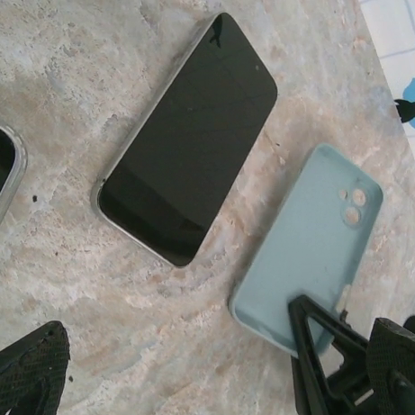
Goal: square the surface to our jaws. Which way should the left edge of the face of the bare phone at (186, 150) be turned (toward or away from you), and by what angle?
Turn it 43° away from me
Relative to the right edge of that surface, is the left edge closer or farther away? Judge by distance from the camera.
Closer
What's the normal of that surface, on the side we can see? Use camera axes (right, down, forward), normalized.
(0.66, 0.04, -0.75)
